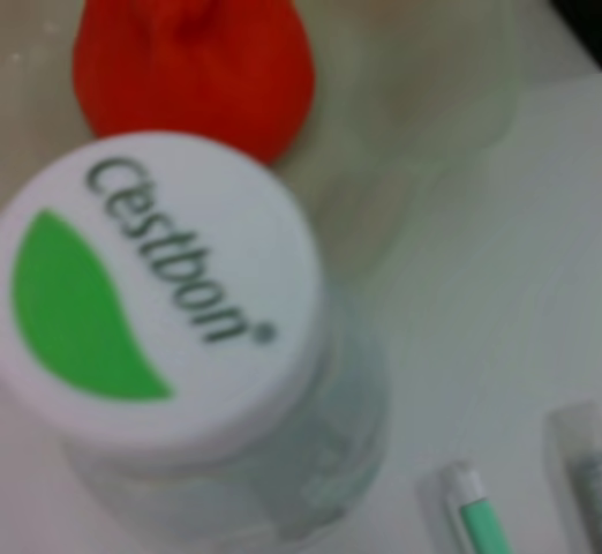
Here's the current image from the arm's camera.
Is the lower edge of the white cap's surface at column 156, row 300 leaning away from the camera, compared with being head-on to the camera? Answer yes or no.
No

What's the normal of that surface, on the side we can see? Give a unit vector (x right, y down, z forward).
x=-0.02, y=-0.28, z=-0.96

